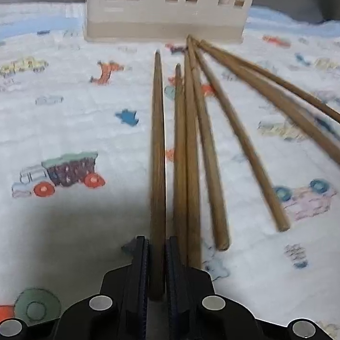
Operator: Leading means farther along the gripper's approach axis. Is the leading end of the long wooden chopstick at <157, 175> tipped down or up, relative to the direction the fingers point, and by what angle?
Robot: Up by 32°.
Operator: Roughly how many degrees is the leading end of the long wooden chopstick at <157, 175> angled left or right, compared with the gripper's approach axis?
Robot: 0°.
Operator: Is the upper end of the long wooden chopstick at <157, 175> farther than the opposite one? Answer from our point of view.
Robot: Yes.
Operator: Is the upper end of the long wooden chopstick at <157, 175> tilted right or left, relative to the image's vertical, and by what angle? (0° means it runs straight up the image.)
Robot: 0°.
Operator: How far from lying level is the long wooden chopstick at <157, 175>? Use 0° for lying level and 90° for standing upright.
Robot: 2°.
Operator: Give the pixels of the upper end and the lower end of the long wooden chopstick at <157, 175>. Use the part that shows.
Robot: <157, 51> and <157, 299>
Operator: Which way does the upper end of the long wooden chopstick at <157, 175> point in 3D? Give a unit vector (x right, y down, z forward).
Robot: (-0.03, -0.74, 0.67)
